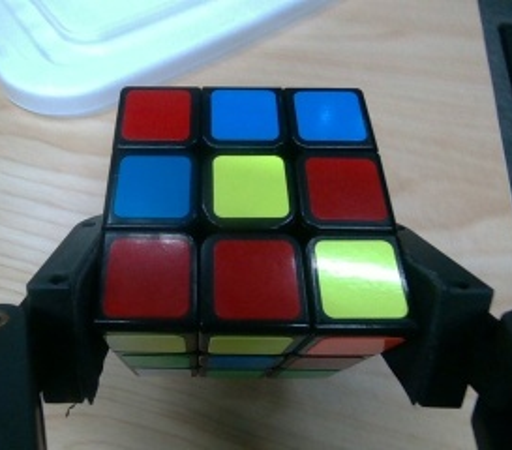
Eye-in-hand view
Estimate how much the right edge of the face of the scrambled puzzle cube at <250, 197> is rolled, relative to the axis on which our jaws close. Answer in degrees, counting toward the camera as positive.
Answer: 0
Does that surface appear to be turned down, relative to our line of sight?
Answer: no
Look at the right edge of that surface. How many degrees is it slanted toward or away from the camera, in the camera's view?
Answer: away from the camera by 8 degrees
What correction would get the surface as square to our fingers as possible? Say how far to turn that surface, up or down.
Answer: turn it down by 44 degrees
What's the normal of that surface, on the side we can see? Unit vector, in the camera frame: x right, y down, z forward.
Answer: x=0.13, y=-0.44, z=-0.89
